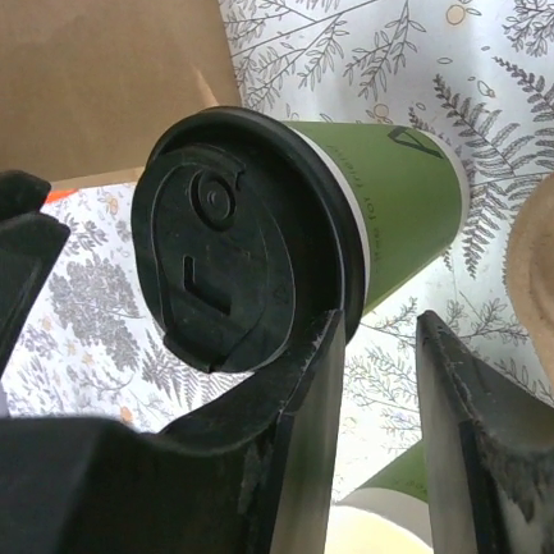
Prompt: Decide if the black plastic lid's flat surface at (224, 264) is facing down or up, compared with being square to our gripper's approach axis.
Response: up

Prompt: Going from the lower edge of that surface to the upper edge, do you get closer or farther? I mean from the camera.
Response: closer

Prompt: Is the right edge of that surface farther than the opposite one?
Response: nope

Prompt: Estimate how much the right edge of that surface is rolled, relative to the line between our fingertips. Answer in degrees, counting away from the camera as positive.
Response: -31

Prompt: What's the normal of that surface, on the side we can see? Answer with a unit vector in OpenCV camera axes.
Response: (-0.66, 0.31, -0.69)

